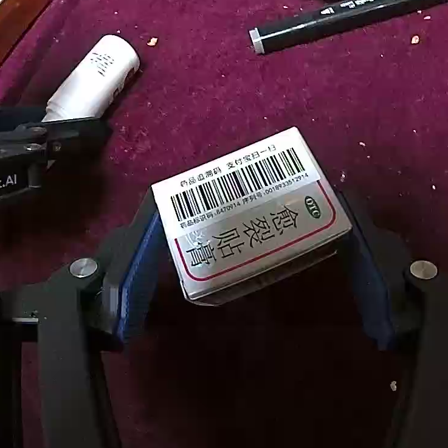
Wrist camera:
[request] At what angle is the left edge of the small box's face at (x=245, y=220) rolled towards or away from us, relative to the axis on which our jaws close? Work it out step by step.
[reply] Normal (right, down, forward): x=-0.14, y=-0.25, z=-0.96
Line between the fingertips: x=1.00, y=0.01, z=-0.07
Result: away from us by 5 deg
